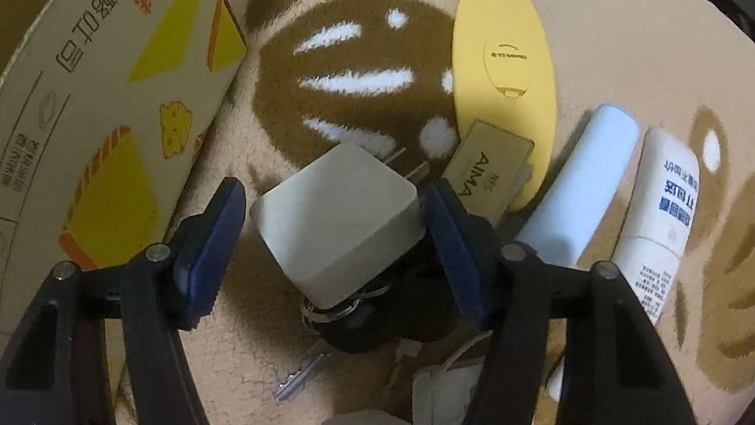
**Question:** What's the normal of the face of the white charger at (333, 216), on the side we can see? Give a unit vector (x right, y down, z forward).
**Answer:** (-0.18, -0.53, -0.83)

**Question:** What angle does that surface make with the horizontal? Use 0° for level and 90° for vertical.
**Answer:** 25°

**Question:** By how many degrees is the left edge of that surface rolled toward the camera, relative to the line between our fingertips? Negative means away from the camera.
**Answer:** -16

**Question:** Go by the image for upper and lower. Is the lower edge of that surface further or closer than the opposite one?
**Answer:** closer

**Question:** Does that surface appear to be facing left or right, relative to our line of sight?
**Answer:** left

